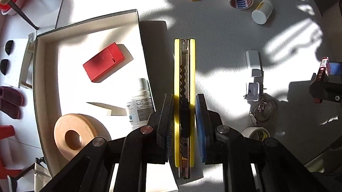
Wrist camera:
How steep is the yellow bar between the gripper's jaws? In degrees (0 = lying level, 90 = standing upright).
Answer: 8 degrees
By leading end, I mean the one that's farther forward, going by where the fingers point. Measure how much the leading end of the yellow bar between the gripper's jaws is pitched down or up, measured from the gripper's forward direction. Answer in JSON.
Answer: {"direction": "up", "degrees": 65}
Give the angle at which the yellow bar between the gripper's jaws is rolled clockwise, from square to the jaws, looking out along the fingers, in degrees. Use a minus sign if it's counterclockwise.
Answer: 0
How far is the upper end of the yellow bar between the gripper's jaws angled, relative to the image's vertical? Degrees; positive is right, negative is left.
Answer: 0
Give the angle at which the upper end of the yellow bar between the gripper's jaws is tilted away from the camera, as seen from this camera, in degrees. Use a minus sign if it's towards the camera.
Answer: -7
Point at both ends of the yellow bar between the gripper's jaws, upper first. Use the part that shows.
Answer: (x=177, y=39) and (x=177, y=167)
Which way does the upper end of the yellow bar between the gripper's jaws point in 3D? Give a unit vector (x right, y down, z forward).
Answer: [0.01, -1.00, -0.06]
